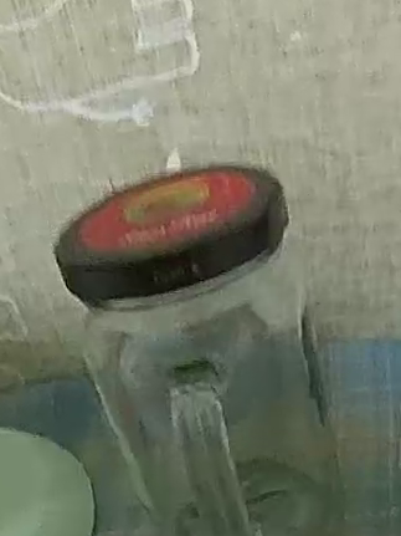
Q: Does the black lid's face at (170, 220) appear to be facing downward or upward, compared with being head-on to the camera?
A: up
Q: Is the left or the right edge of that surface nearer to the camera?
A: right
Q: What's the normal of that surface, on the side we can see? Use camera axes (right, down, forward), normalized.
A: [-0.25, -0.85, -0.47]
